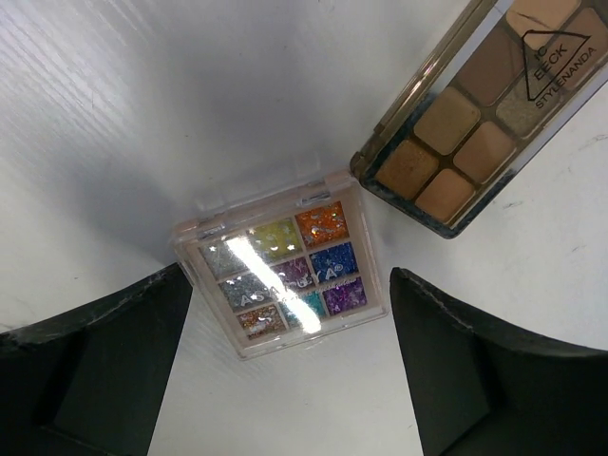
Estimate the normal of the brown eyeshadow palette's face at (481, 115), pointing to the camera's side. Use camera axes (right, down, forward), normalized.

[0.13, 0.51, -0.85]

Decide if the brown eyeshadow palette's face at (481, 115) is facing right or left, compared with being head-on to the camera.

right

